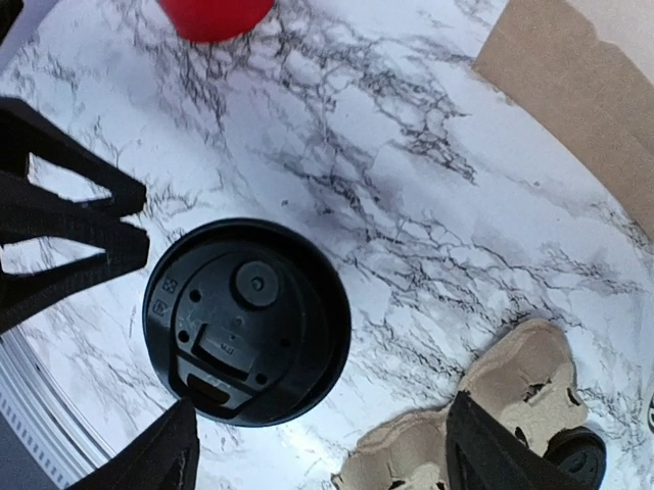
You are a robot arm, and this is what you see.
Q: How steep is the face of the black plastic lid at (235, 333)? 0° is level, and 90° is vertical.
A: 5°.
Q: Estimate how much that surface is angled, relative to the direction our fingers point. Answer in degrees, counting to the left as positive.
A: 0
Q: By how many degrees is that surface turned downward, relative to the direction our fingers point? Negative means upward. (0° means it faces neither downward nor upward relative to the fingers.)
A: -29
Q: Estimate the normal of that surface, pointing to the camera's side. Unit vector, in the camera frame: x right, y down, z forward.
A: [0.02, -0.05, -1.00]
